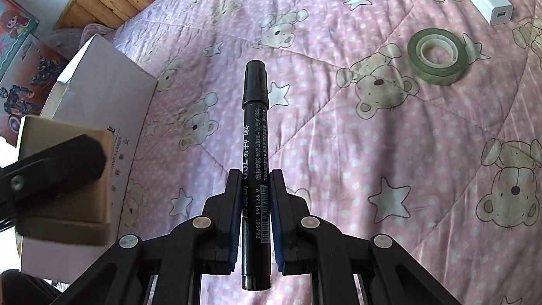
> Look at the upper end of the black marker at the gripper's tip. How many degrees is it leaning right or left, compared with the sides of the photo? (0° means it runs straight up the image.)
0°.
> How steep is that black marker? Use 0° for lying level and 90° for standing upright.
0°.
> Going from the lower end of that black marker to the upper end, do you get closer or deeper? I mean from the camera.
Deeper.
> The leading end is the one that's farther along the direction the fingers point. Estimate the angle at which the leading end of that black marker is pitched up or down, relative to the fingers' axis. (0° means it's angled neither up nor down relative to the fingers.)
Up by 43°.
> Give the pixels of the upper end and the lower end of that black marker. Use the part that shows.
(255, 60) and (256, 290)
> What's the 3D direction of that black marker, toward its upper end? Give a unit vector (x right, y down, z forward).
x=-0.04, y=-0.92, z=0.38
